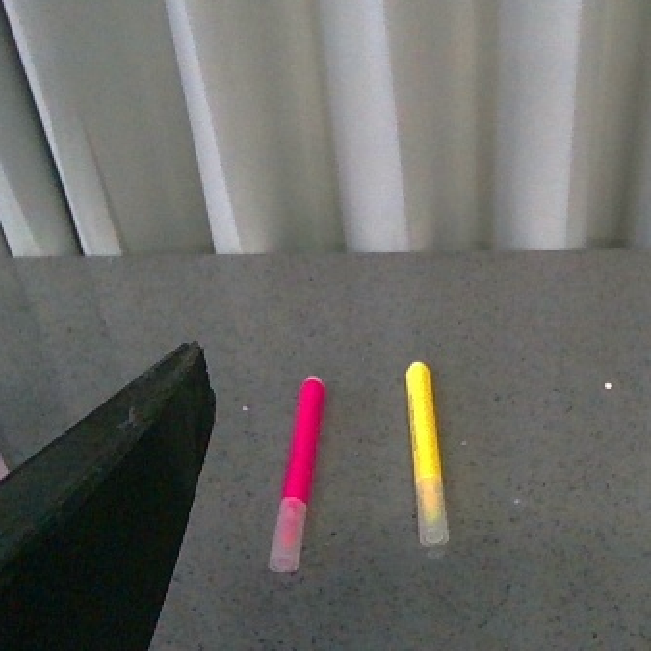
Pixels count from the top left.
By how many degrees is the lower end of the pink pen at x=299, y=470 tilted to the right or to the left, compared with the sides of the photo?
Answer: 10° left.
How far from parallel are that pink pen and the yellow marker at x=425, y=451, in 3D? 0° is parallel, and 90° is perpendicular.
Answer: 4°.
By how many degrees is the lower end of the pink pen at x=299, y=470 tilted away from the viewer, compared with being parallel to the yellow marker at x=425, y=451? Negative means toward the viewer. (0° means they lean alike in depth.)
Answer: 1
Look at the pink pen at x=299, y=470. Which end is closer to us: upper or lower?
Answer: Lower.
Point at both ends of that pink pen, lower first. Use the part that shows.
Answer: x=282, y=571 and x=315, y=376
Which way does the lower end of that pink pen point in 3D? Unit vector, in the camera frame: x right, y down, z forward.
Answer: (-0.10, 0.66, -0.75)
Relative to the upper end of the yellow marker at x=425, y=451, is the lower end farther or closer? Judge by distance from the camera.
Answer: Closer.
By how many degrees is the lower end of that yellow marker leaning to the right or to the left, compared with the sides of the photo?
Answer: 5° right.
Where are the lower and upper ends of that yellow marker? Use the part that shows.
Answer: x=434, y=545 and x=417, y=362
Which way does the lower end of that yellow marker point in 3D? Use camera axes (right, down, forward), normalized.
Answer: (-0.03, 0.65, -0.76)
